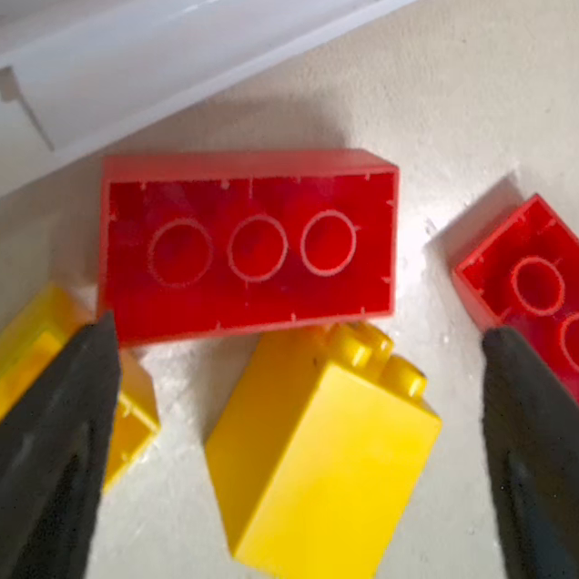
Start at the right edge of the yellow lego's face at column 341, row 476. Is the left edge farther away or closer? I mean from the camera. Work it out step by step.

Normal (right, down, forward): (0.28, 0.36, -0.89)
Result: closer

